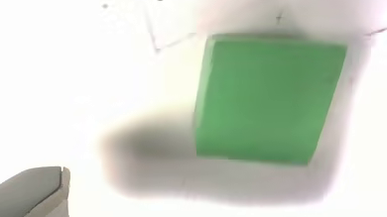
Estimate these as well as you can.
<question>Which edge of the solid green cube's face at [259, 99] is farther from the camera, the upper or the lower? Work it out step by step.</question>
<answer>Normal (right, down, forward): (0.03, 0.21, -0.98)
Result: lower</answer>
